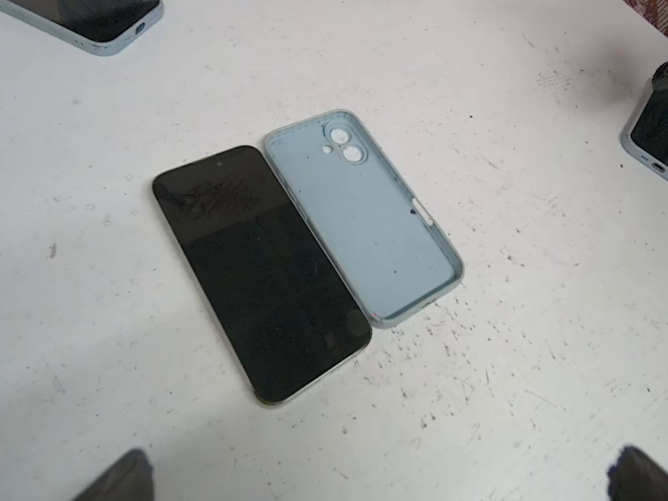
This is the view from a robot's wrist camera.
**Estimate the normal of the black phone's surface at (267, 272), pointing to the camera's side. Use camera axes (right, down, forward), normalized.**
[0.19, -0.50, -0.84]

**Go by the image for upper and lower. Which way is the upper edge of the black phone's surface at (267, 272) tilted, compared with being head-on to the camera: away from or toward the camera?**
Away.

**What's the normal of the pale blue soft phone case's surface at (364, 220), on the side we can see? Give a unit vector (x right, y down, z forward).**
[0.15, -0.51, -0.84]

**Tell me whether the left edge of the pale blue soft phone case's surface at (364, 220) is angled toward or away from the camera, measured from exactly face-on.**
Toward.

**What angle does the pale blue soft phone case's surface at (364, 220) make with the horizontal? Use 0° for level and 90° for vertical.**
1 degree.

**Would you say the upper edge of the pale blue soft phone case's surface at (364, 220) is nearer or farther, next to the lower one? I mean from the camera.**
Farther.

